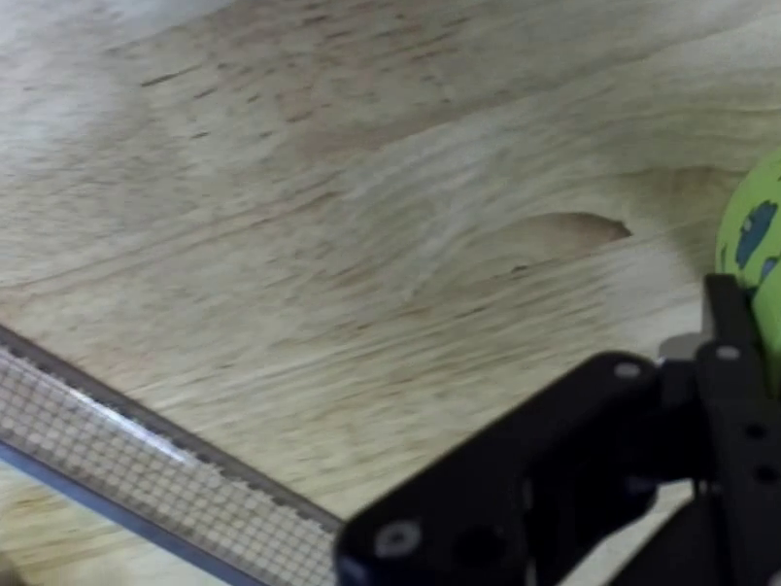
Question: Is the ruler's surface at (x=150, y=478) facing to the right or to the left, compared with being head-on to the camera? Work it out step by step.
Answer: Normal (right, down, forward): x=-0.30, y=0.35, z=-0.89
Result: left

